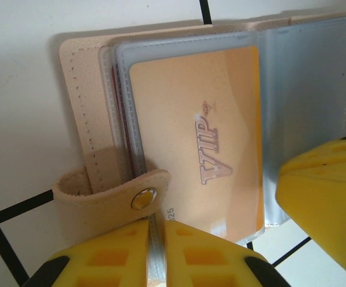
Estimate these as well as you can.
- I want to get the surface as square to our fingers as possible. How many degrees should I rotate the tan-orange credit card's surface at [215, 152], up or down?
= turn it down by 15 degrees
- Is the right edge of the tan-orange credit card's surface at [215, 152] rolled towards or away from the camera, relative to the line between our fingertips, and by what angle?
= away from the camera by 23 degrees
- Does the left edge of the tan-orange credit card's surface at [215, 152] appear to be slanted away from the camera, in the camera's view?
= no
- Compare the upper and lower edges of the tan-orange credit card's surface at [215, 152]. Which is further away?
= the lower edge
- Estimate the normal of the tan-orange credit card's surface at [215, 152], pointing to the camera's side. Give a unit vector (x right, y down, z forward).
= [0.45, 0.17, -0.87]
